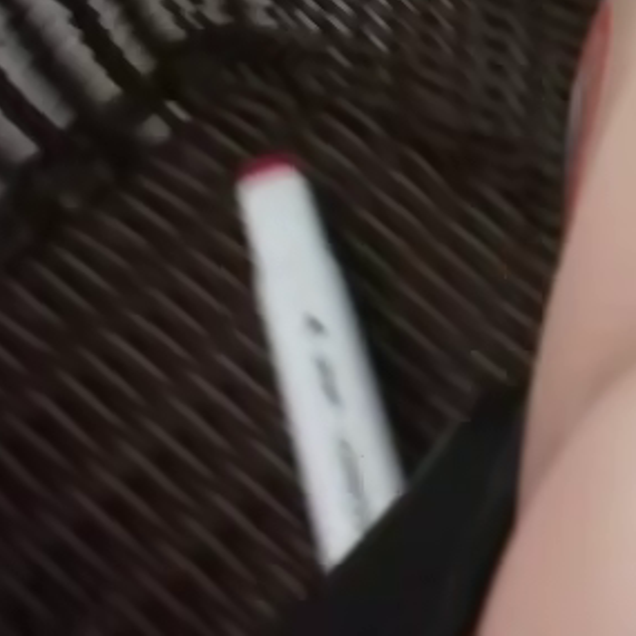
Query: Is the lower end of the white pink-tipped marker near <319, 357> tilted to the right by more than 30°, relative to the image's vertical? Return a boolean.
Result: False
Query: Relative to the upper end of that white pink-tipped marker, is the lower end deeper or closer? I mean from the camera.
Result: Closer
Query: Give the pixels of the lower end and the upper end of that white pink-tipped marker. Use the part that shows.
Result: <372, 555> and <266, 165>
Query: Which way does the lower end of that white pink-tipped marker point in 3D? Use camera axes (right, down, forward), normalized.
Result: [0.24, 0.82, -0.53]
